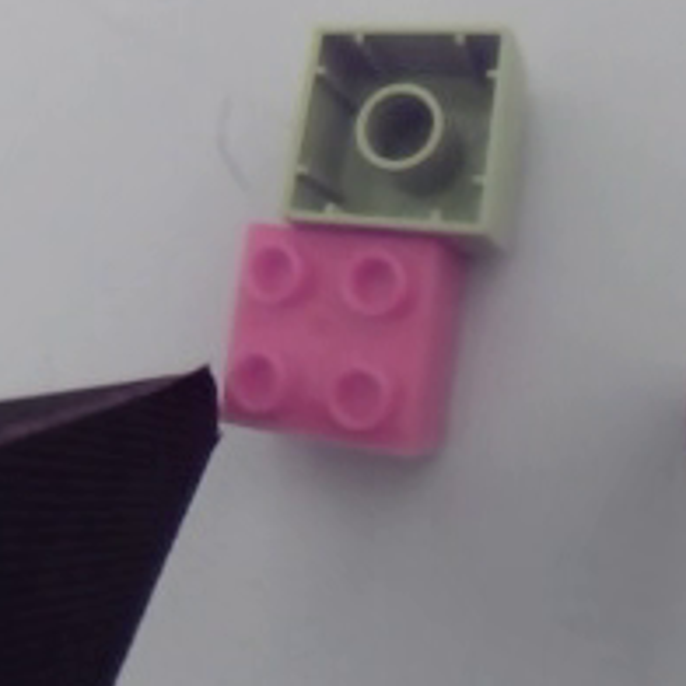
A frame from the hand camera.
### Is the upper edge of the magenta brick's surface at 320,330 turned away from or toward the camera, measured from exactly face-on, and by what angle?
away from the camera by 4 degrees

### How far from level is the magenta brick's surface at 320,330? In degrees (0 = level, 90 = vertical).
4 degrees

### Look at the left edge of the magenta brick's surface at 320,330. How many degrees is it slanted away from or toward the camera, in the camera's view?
away from the camera by 19 degrees

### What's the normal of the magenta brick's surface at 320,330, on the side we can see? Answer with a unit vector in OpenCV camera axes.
[-0.30, -0.05, -0.95]

